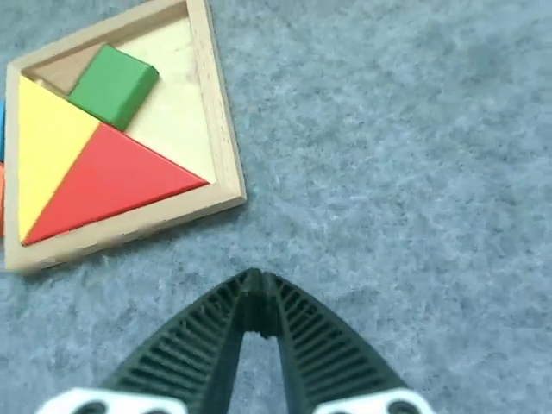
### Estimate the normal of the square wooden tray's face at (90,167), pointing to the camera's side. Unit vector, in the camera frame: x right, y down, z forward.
(-0.28, -0.28, -0.92)

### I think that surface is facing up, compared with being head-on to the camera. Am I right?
Yes

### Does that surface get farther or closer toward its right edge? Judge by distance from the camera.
Closer

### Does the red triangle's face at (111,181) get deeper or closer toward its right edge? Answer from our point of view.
Closer

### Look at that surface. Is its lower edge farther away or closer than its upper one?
Closer

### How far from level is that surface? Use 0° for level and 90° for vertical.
1°

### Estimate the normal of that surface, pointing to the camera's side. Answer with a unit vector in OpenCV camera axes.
(-0.28, -0.27, -0.92)

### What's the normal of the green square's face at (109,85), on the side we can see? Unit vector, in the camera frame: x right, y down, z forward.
(-0.26, -0.27, -0.93)

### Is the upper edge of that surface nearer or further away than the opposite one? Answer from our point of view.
Further away

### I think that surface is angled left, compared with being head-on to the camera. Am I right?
Yes

